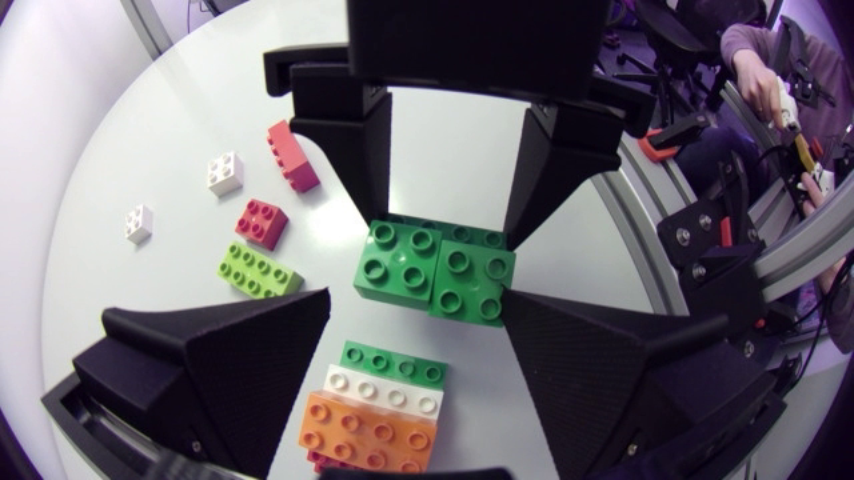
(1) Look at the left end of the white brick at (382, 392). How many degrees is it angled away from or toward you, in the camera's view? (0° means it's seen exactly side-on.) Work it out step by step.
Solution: Ends: left (325, 376); right (440, 405)
Axis, right to left (right, down, forward): x=-0.98, y=-0.17, z=0.09
Result: Away by 7°
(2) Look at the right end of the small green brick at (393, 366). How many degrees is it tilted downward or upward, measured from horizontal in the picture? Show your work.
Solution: Ends: right (445, 377); left (343, 352)
Result: Down by 14°
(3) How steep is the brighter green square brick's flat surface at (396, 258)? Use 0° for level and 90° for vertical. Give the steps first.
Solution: Normal (right, down, forward): x=0.01, y=-0.41, z=-0.91
Up: x=-0.02, y=-0.39, z=-0.92
Result: 2°
